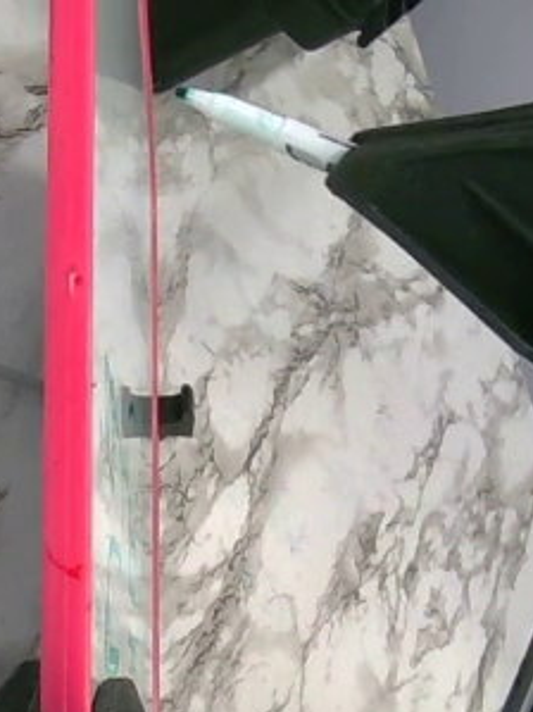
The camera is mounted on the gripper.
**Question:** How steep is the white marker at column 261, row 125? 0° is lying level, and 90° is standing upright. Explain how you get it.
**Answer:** Ends: left column 176, row 90; right column 346, row 159
Axis, right to left (right, down, forward): [-0.91, -0.41, 0.08]
Up: [0.82, -0.23, -0.53]
Result: 44 degrees

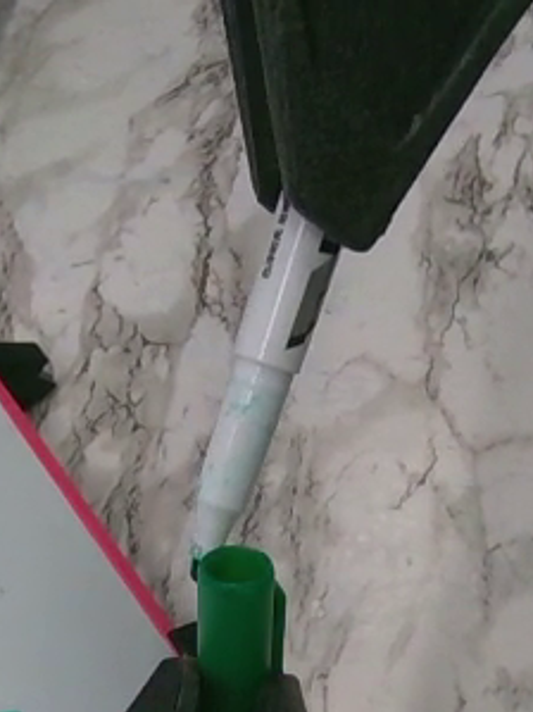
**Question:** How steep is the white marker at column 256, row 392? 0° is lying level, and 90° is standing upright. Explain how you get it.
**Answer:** Ends: upper column 316, row 210; lower column 200, row 562
Axis, lower to upper (right, down, forward): [0.32, -0.94, -0.11]
Up: [-0.15, -0.56, -0.82]
Result: 34 degrees

